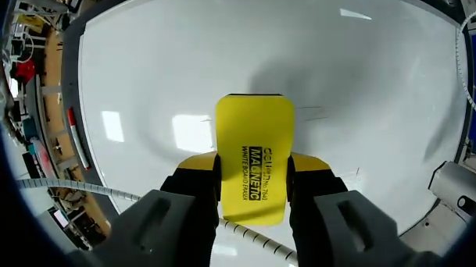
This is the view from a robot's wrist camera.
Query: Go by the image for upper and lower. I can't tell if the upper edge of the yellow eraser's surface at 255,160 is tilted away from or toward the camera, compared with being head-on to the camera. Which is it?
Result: toward the camera
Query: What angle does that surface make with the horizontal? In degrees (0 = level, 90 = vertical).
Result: 7°
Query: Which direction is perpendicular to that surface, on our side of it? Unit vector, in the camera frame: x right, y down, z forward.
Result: (-0.10, 0.23, -0.97)
